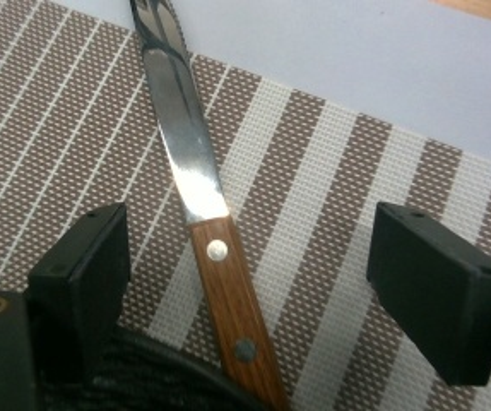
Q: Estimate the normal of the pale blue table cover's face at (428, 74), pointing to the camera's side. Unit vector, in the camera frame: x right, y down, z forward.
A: (0.02, -0.22, -0.98)
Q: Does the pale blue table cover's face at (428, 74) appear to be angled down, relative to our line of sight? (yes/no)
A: No.
